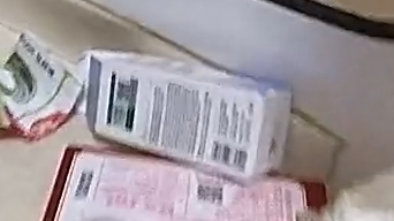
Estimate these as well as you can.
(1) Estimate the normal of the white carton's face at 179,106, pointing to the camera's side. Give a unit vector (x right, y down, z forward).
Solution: [-0.47, 0.03, -0.88]
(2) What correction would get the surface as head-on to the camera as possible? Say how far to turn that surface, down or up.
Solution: Turn it 2 deg up.
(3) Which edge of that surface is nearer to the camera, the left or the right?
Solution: Right.
